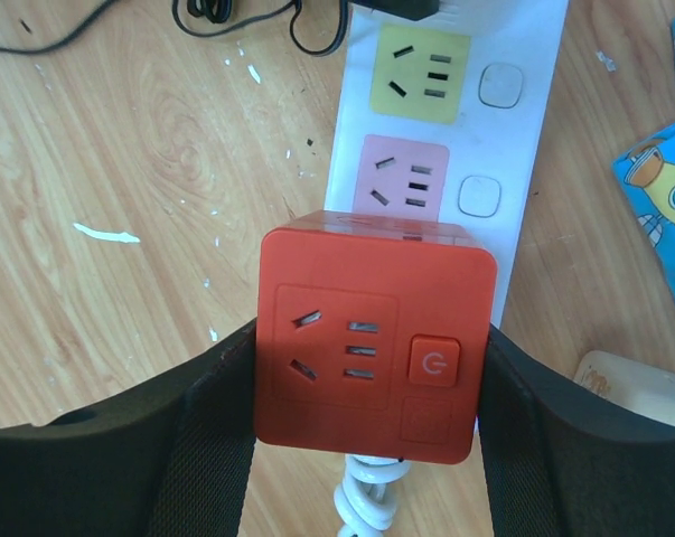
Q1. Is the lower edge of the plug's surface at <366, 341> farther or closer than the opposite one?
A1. Farther.

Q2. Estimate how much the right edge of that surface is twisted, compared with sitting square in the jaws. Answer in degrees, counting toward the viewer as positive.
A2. 1

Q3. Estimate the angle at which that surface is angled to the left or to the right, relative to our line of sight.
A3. Left by 4 deg.

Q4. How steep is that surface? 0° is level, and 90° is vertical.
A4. 4 deg.

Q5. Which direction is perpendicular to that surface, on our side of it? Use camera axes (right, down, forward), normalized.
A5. x=-0.13, y=0.18, z=-0.98

